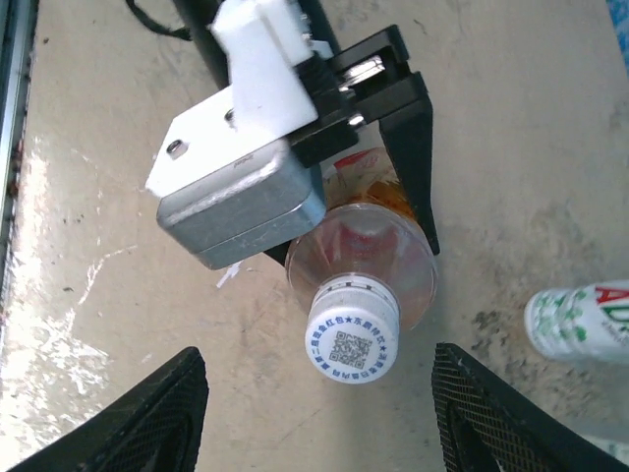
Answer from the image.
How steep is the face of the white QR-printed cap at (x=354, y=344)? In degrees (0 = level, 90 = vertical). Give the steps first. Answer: Normal (right, down, forward): (-0.18, 0.34, -0.92)
Up: (0.30, -0.24, -0.92)
Result: 44 degrees.
